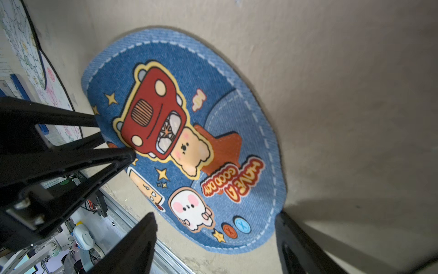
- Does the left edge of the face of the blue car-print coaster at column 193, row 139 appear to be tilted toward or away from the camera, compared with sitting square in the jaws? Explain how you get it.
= Normal (right, down, forward): x=-0.48, y=0.41, z=-0.77
Line between the fingertips: x=1.00, y=0.01, z=0.01
Result: away from the camera
